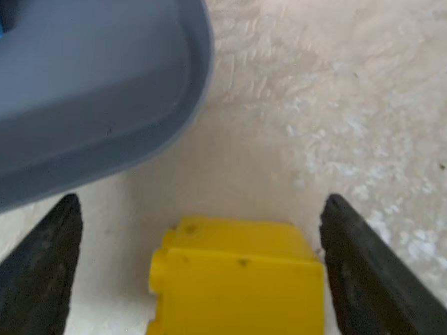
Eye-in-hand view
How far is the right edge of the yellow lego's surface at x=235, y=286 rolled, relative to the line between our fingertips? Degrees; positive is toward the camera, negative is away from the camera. 3
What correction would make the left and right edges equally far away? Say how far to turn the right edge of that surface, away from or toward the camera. turn it toward the camera by 2°
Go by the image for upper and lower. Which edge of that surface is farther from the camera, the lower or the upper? lower
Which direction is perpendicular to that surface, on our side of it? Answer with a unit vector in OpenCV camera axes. x=0.01, y=0.11, z=-0.99
